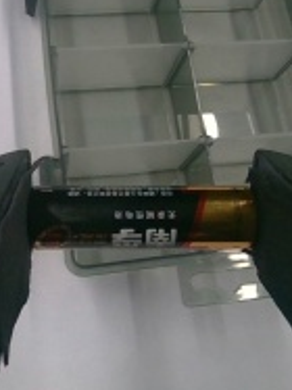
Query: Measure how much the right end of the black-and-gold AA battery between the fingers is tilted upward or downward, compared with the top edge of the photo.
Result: 0 degrees
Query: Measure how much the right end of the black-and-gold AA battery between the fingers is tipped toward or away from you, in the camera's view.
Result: 5 degrees away from me
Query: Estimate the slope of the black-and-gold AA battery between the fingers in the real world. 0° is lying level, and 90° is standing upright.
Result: 5 degrees
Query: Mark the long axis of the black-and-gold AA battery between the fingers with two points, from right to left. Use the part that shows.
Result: (255,218) and (29,217)
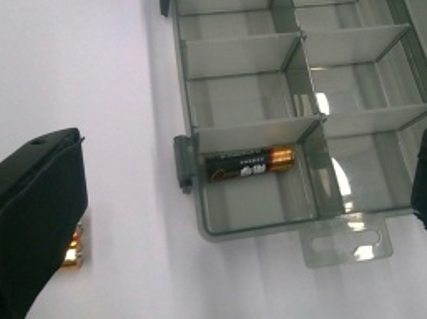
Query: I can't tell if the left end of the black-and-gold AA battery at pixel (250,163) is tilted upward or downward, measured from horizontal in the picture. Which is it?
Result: Downward
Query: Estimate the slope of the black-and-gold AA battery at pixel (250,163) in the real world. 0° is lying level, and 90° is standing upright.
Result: 4 degrees
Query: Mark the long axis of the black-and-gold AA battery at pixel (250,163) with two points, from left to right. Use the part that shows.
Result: (206,169) and (294,156)
